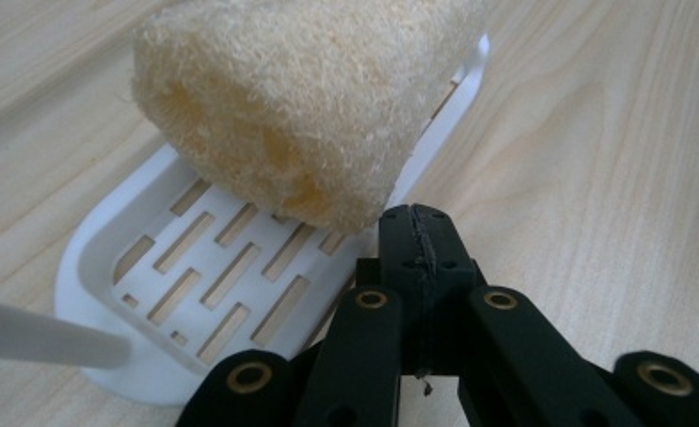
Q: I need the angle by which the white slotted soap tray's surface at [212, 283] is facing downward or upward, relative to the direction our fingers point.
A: 41° up.
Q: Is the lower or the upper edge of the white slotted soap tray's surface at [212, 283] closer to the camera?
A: Lower.
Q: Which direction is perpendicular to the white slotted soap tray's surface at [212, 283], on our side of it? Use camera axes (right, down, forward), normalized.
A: x=0.01, y=-0.40, z=-0.92
